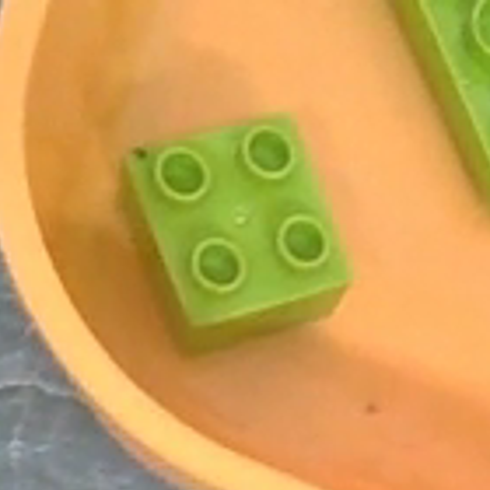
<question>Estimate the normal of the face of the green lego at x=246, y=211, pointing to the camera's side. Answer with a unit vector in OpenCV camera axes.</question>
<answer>[0.18, -0.34, -0.92]</answer>
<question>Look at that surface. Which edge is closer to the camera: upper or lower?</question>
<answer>Lower</answer>
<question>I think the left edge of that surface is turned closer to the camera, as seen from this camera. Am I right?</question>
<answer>Yep</answer>
